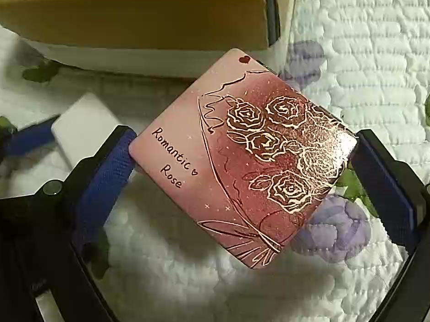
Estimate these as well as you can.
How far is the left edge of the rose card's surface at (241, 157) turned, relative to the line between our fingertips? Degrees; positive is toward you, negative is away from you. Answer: 1
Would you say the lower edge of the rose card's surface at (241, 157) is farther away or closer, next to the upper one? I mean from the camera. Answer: Closer
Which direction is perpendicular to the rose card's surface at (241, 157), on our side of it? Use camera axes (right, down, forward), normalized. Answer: [-0.08, -0.20, -0.98]
